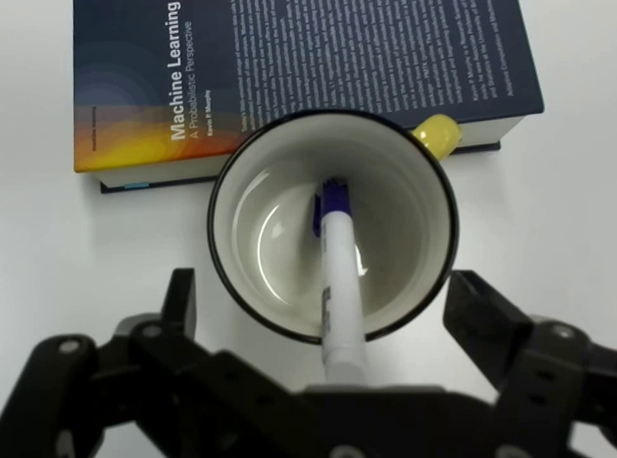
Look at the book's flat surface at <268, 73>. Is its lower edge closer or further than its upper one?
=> closer
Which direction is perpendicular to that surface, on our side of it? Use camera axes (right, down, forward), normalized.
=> [0.01, -0.21, -0.98]
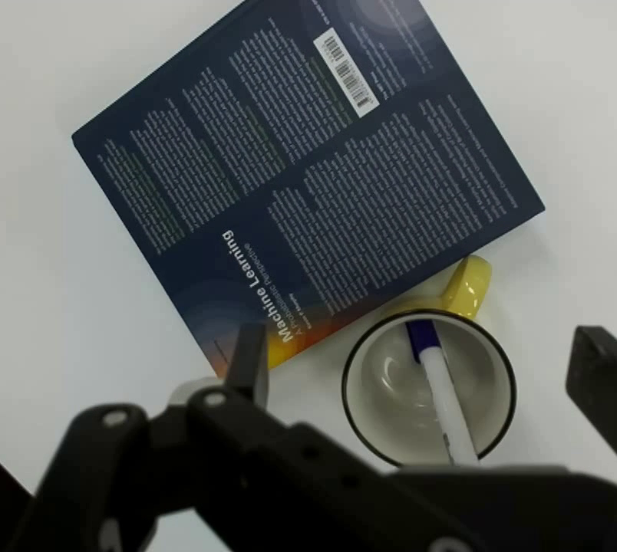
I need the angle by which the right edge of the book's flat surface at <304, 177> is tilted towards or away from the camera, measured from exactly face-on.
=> towards by 12 deg
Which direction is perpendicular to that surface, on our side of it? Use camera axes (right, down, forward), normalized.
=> [-0.20, 0.13, -0.97]
